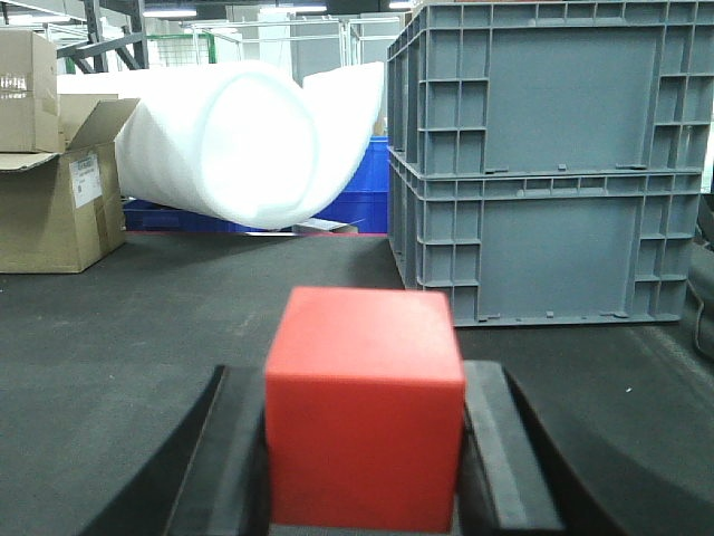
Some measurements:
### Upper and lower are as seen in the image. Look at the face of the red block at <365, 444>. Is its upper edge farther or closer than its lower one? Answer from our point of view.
Closer.

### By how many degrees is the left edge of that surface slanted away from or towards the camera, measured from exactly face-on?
2 degrees away.

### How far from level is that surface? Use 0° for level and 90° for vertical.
79 degrees.

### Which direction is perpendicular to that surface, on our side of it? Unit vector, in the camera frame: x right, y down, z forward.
(-0.03, 0.48, -0.88)

